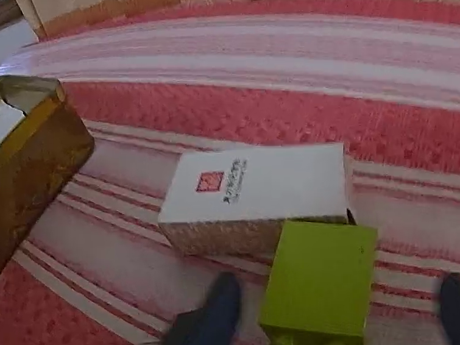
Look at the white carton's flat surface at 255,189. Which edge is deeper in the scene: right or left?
Left.
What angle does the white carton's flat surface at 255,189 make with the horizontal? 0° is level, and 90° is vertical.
1 degree.
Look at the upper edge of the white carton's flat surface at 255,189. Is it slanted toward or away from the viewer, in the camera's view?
Away.
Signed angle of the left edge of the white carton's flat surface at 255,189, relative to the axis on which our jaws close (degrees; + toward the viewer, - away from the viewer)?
-6
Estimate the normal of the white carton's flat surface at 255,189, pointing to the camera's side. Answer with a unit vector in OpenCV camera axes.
[-0.30, -0.68, -0.67]
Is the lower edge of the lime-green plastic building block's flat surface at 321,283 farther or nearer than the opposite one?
Nearer.
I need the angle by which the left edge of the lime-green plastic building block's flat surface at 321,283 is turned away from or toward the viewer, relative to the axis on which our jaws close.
Away by 5 degrees.
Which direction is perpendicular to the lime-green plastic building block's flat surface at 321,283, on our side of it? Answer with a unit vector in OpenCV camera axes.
[-0.29, -0.68, -0.68]
